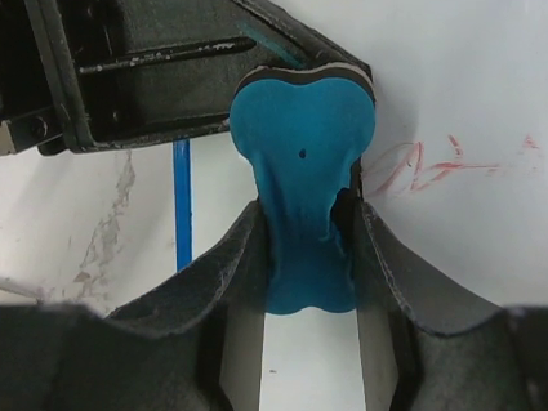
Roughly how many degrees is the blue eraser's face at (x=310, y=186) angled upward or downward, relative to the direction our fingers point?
38° up
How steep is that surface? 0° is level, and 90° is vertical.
33°
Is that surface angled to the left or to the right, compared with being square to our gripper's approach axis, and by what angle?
4° right
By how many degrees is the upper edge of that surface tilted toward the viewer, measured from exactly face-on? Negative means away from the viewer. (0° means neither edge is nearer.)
16
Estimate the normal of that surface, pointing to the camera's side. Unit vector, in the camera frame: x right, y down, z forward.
[-0.03, 0.31, -0.95]
